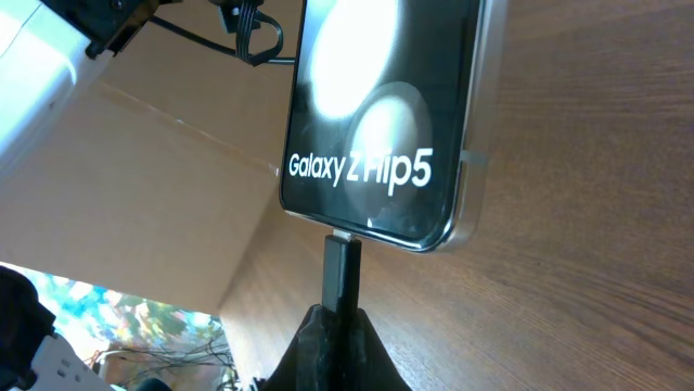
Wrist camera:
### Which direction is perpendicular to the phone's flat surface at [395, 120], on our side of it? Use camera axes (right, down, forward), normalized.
(-0.76, -0.11, -0.64)

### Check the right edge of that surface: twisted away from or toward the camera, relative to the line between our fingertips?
Toward the camera

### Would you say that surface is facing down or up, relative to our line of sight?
Up

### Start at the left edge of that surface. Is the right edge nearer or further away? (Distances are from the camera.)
Nearer

